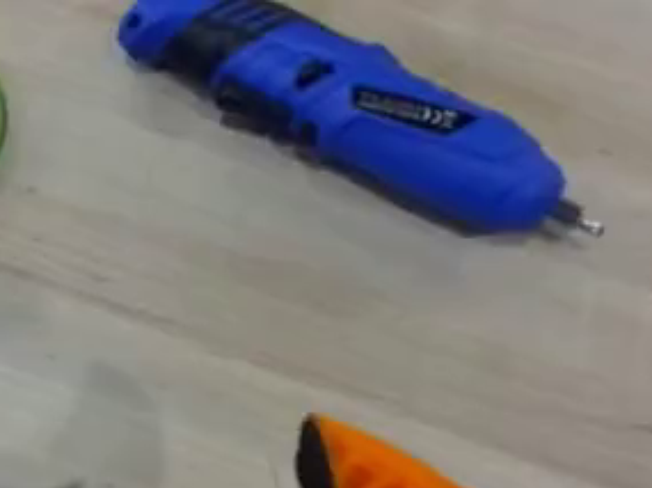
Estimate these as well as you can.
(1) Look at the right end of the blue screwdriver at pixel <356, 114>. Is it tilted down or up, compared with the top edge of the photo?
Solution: Down
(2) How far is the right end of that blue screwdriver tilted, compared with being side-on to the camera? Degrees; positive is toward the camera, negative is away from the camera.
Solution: 2
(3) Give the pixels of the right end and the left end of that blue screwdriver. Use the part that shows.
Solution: <606, 227> and <126, 10>
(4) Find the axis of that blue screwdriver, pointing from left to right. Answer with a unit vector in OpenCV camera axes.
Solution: [0.89, 0.46, 0.00]
